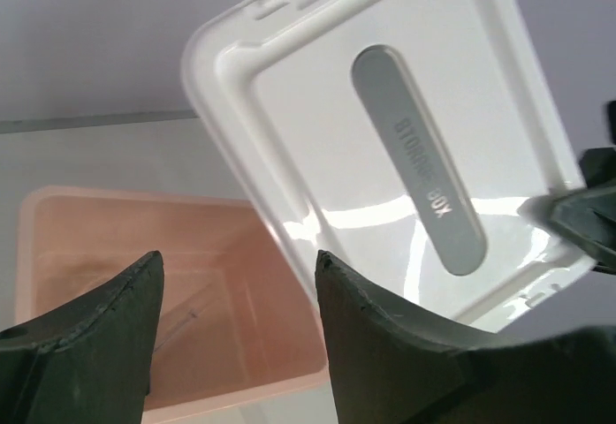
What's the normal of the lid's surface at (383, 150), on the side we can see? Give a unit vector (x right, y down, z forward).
x=0.32, y=0.14, z=-0.94
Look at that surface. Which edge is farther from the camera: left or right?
Right.
